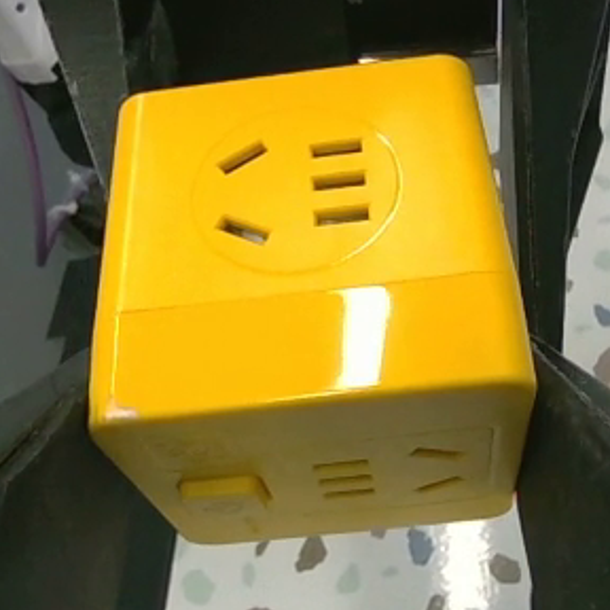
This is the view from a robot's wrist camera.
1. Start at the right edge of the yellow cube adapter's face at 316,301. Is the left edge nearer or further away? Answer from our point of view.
further away
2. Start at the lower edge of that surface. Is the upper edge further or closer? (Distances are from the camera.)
further
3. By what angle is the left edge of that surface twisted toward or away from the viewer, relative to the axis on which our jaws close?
away by 7 degrees
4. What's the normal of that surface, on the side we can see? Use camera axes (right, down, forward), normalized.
x=-0.15, y=-0.49, z=-0.86
